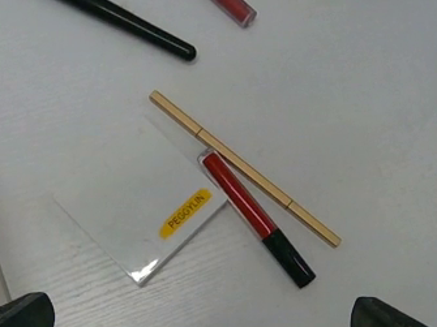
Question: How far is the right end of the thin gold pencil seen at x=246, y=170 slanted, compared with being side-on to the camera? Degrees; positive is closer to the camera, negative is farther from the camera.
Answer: 6

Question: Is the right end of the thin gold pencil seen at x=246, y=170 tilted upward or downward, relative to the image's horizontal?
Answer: down

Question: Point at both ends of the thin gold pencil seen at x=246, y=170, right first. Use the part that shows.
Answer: x=339, y=244 and x=150, y=94

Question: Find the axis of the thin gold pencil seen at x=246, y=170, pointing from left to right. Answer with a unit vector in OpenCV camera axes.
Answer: (0.78, 0.61, -0.14)

